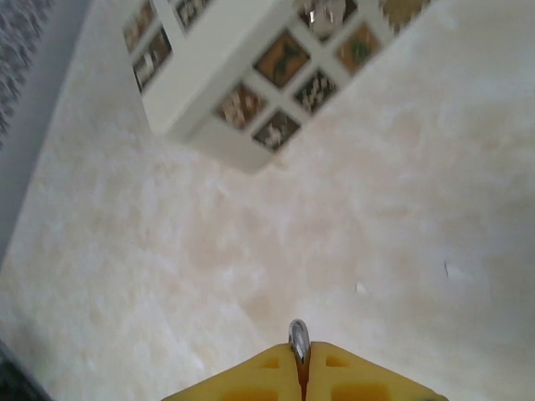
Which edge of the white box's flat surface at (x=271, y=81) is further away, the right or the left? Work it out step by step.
Normal (right, down, forward): x=0.39, y=0.74, z=-0.55
Result: the right edge
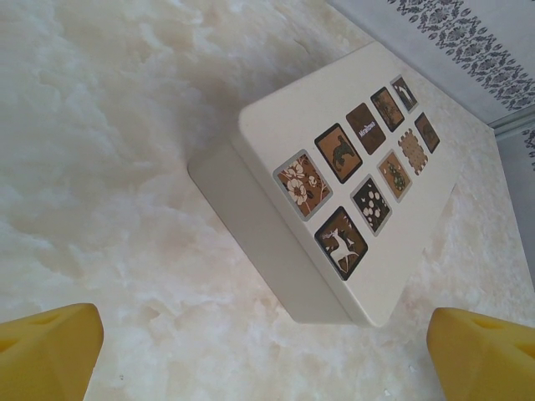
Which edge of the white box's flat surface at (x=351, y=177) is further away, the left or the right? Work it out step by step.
Normal (right, down, forward): x=0.57, y=-0.28, z=-0.77
Result: the right edge
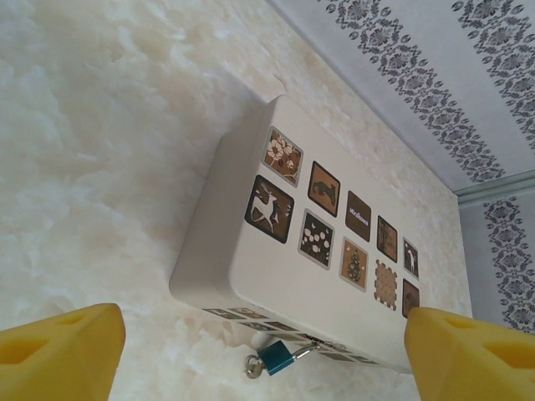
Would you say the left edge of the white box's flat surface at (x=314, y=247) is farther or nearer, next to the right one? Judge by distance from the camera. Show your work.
Normal (right, down, forward): x=0.67, y=-0.25, z=-0.70
Result: nearer
